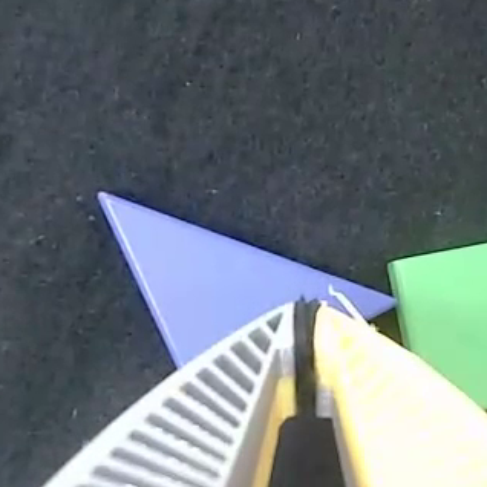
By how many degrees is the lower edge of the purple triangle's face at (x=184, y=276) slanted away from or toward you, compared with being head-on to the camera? 6° toward.
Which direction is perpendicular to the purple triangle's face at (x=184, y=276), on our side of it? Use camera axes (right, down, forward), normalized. (-0.04, -0.14, -0.99)
